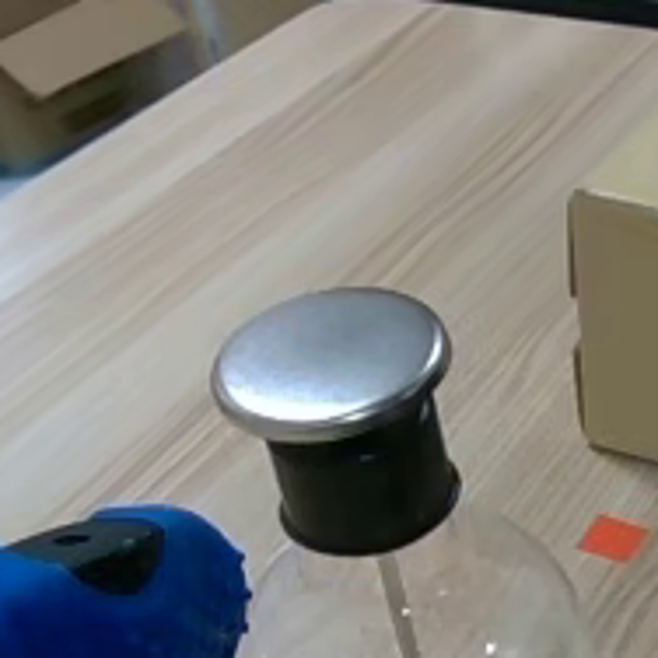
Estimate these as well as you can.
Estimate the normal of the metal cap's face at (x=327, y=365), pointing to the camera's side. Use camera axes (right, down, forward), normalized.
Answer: [-0.18, -0.80, -0.58]
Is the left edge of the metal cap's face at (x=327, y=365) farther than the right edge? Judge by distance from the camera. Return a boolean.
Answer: True
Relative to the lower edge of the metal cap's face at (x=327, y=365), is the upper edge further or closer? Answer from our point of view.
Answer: Further
